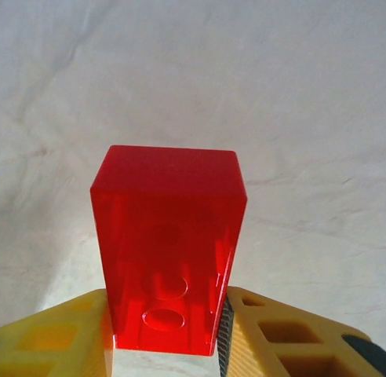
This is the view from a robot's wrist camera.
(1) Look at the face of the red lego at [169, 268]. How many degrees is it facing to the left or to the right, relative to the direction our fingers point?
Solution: 3° to the left
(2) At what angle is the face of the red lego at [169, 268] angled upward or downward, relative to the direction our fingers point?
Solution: 5° downward
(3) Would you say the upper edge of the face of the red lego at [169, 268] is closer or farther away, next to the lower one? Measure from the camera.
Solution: closer
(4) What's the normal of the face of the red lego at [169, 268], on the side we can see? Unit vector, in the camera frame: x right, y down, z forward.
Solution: [0.03, 0.52, -0.85]
